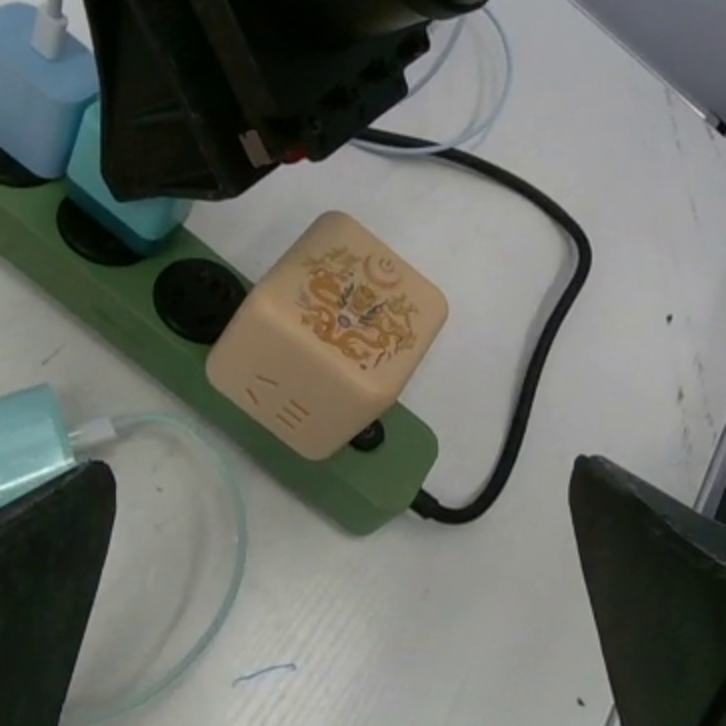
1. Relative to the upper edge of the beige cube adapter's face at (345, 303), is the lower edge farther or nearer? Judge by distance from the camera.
nearer
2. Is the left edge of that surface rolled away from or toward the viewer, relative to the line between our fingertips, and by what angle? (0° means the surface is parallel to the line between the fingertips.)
toward the viewer by 22 degrees
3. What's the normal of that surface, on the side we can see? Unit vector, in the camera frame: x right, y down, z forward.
[0.37, -0.38, -0.85]
